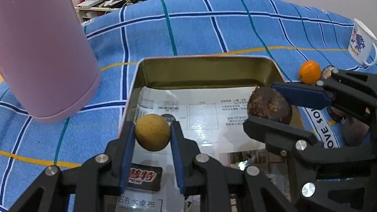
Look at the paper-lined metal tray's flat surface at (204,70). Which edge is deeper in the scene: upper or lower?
lower
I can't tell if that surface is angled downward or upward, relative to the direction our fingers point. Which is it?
down
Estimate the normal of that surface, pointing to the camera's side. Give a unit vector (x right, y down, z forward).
[0.02, 0.81, -0.58]
